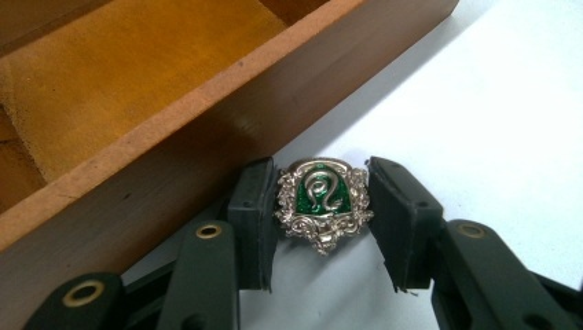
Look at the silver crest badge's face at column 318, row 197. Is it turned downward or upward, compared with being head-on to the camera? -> Up.
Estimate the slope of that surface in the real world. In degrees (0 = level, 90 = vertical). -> 16 deg.
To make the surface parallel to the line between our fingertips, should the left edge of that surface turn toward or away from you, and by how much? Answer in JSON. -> {"turn": "away", "degrees": 2}
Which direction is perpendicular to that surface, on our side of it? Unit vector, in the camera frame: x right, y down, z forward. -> (0.05, -0.61, -0.79)
